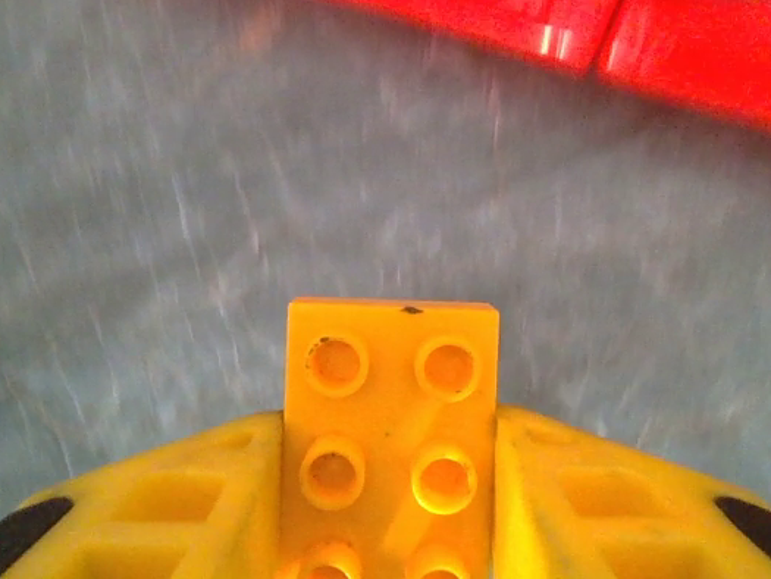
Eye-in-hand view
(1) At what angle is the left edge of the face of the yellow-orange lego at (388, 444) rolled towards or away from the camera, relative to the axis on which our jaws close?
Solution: Away by 3 deg
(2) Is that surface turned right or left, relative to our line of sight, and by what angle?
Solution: Left by 3 deg
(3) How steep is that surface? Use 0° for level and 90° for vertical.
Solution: 7 deg
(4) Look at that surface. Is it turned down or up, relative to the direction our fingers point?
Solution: Up
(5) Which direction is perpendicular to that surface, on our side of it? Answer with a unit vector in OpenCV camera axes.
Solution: x=-0.05, y=0.02, z=-1.00
